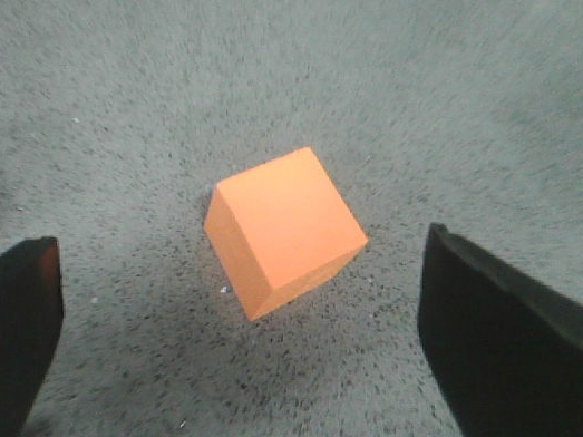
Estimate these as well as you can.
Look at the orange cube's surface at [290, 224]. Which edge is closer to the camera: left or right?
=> left
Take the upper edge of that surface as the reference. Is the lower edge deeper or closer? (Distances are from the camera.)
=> closer
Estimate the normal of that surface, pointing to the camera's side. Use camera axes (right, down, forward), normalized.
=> x=0.25, y=-0.42, z=-0.87
